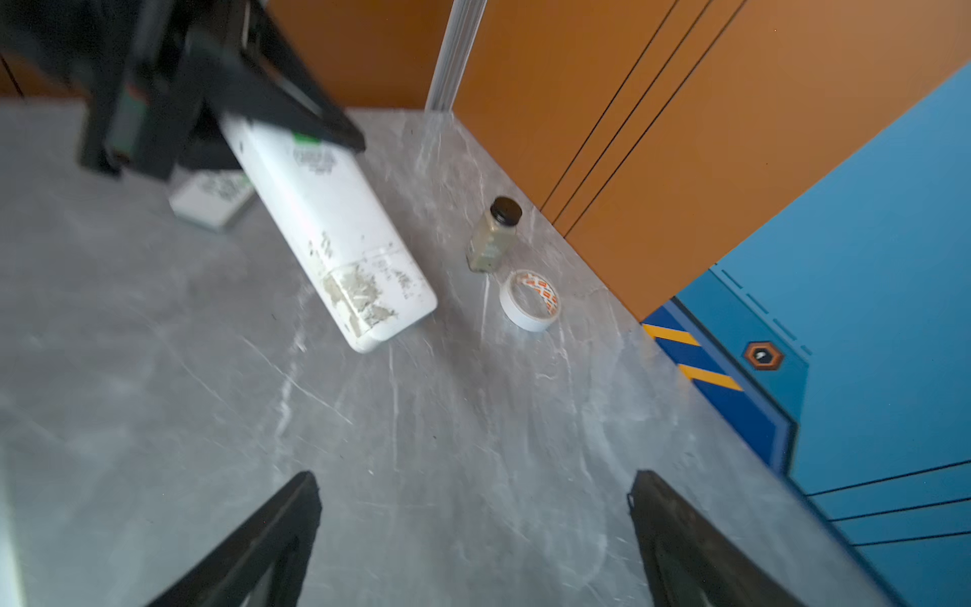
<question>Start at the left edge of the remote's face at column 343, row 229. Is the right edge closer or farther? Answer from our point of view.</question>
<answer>Farther.</answer>
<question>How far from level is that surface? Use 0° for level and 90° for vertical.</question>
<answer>22 degrees.</answer>
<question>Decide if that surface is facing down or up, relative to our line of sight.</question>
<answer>Up.</answer>
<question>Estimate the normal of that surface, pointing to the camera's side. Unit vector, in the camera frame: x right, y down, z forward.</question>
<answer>x=0.73, y=-0.38, z=-0.57</answer>
